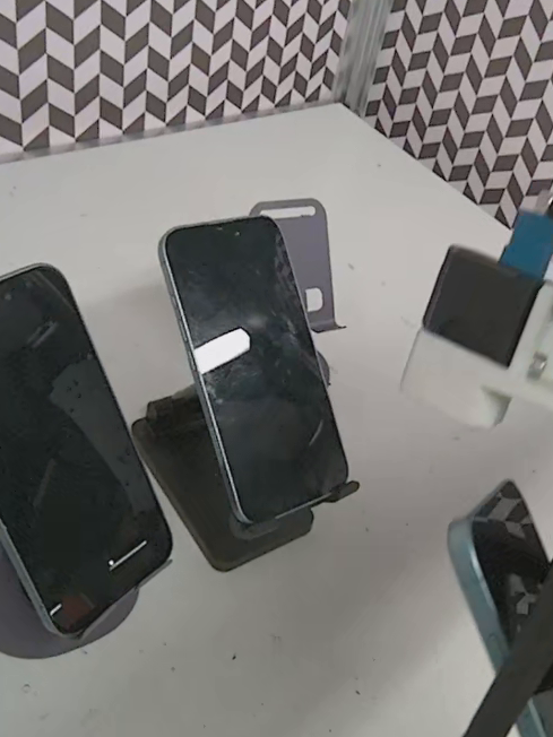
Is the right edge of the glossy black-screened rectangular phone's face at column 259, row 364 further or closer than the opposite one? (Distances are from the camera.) Further.
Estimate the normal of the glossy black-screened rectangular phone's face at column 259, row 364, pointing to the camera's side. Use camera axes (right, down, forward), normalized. (0.49, -0.10, -0.86)
